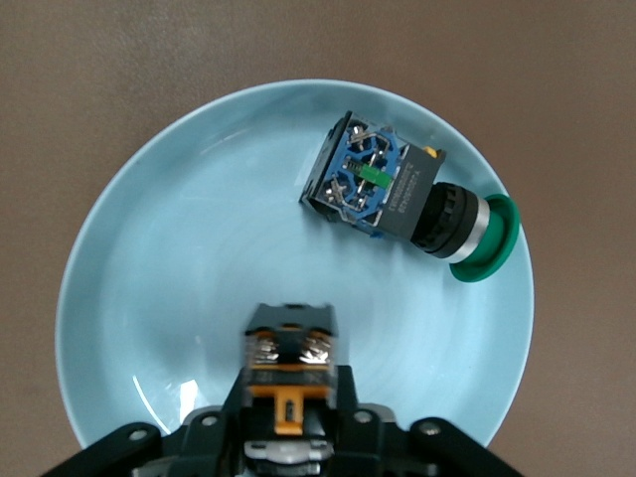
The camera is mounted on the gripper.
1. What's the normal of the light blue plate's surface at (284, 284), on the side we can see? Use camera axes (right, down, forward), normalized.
(0.24, 0.11, -0.96)
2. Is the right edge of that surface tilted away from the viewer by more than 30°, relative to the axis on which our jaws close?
no
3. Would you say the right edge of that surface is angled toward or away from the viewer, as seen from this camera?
away
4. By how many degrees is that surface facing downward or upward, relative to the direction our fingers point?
2° down
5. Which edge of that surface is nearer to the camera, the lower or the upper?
upper
